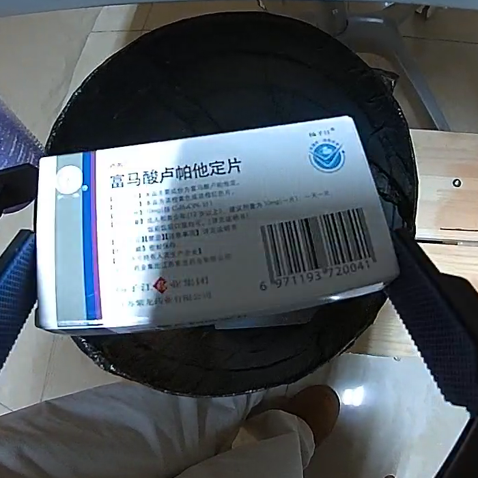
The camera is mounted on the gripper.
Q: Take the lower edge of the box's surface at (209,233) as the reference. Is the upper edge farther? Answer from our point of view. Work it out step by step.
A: Normal (right, down, forward): [0.01, -0.25, -0.97]
Result: Yes
